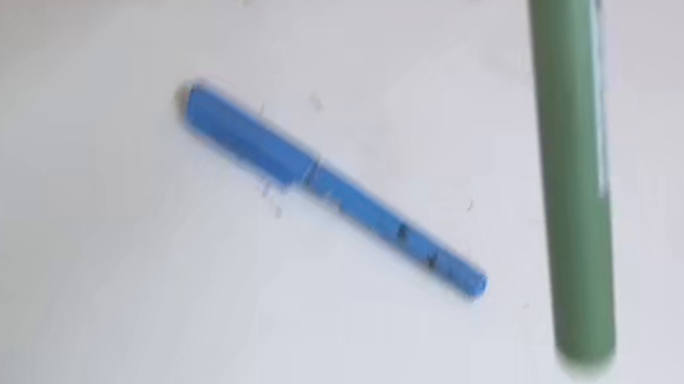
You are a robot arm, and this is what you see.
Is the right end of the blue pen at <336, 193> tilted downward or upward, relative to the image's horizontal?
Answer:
Down.
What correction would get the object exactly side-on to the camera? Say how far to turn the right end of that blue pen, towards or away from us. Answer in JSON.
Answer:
{"turn": "away", "degrees": 3}
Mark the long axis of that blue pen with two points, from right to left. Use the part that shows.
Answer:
<486, 288> and <182, 96>
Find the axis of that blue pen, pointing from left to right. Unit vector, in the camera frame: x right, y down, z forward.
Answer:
[0.86, 0.51, -0.04]
